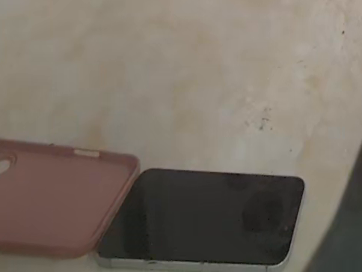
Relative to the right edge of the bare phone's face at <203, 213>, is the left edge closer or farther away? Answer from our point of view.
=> farther away
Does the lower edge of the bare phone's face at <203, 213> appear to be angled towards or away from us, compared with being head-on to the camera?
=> towards us
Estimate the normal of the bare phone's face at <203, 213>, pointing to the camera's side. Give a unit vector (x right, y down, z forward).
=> (-0.12, -0.71, -0.70)
